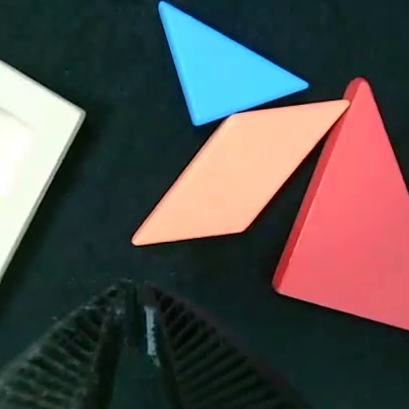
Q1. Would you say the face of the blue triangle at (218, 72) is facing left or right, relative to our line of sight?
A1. Right

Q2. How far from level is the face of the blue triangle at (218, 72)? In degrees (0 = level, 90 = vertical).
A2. 4°

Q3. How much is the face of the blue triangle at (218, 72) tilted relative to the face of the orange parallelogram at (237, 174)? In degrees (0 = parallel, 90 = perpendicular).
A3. 4°

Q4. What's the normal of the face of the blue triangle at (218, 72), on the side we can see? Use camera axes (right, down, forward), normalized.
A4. [0.15, 0.12, -0.98]

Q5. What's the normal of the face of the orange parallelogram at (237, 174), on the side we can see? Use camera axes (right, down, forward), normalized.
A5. [0.11, 0.17, -0.98]

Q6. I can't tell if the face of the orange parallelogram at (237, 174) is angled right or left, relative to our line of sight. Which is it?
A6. Right

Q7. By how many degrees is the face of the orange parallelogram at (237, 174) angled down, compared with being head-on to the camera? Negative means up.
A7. 7

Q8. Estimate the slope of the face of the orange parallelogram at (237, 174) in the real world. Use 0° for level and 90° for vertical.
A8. 1°

